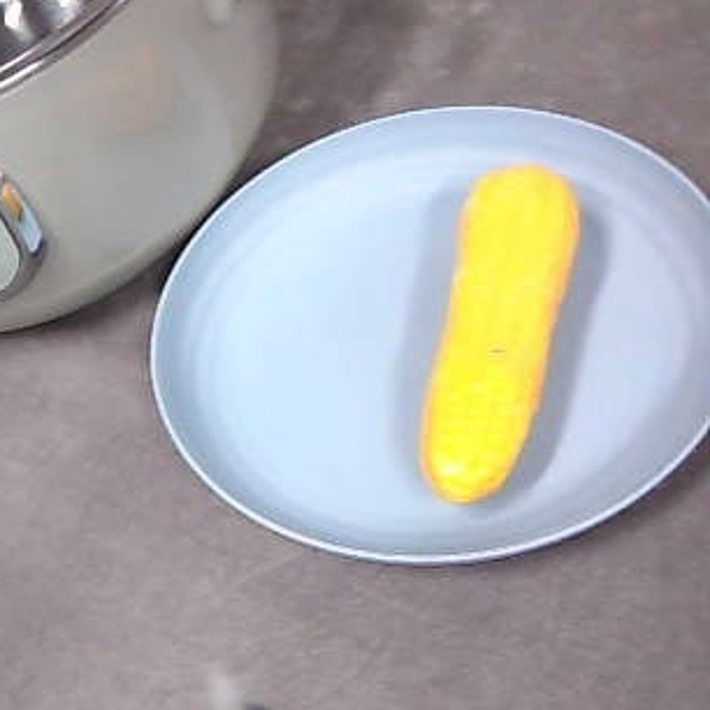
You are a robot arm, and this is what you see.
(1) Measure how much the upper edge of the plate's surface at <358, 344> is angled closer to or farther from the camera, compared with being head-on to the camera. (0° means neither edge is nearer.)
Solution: Farther by 34 degrees
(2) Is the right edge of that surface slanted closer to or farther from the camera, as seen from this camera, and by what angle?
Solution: Closer by 5 degrees
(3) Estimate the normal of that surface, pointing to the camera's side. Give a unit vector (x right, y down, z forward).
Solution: [-0.07, -0.55, -0.83]
